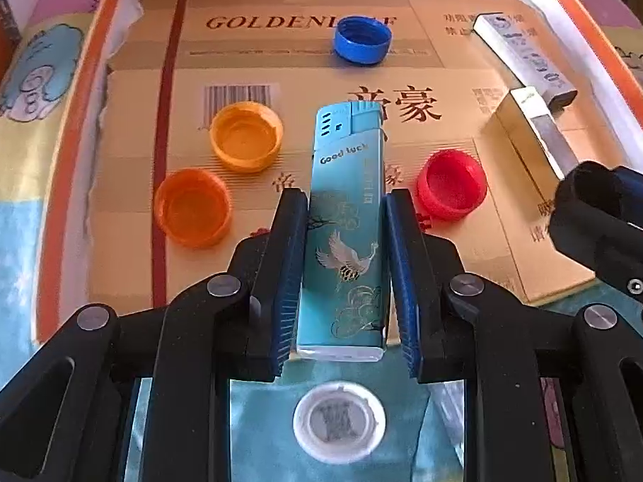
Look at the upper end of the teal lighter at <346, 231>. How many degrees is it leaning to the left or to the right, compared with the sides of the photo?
3 degrees right
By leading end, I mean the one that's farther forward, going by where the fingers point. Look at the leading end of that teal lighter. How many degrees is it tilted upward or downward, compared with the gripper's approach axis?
37 degrees up
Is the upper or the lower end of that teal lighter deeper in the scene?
upper
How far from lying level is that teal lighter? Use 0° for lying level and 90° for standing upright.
5 degrees
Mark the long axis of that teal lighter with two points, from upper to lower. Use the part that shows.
<352, 100> and <340, 361>
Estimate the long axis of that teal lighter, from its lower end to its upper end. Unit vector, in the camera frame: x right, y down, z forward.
[0.07, -0.95, 0.30]
